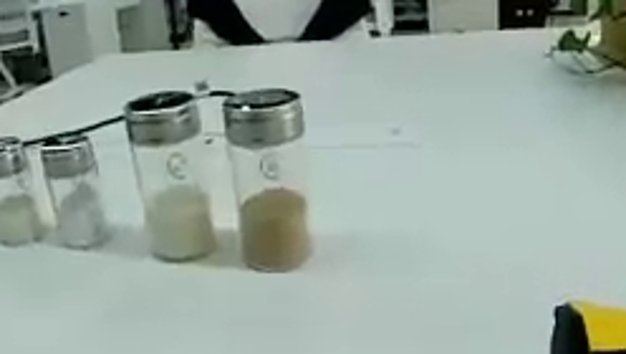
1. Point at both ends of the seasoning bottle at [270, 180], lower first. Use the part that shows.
[278, 270] and [261, 89]
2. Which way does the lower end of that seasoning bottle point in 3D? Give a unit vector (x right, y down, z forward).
(0.06, 0.91, 0.40)
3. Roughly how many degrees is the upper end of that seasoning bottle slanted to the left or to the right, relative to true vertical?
1 degree right.
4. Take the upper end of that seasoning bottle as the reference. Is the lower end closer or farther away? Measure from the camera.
Farther away.
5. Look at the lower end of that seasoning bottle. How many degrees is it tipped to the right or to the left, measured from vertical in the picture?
5 degrees right.
